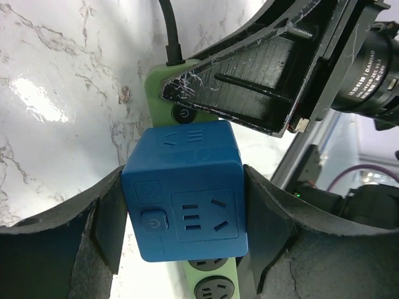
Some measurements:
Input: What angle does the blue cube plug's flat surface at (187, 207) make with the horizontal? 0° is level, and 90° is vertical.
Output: 45 degrees
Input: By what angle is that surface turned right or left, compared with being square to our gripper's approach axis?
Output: left by 2 degrees
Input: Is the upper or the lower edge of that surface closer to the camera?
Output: upper
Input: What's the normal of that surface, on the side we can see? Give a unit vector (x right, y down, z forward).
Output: [0.01, 0.37, -0.93]
